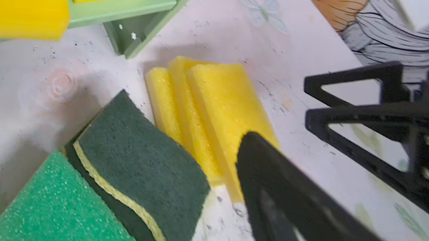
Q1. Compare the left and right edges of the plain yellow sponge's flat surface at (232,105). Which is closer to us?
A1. left

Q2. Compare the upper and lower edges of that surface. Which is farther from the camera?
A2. upper

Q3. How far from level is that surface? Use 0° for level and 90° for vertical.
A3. 0 degrees

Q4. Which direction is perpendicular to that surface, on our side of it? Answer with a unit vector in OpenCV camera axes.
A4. x=0.62, y=-0.33, z=-0.72

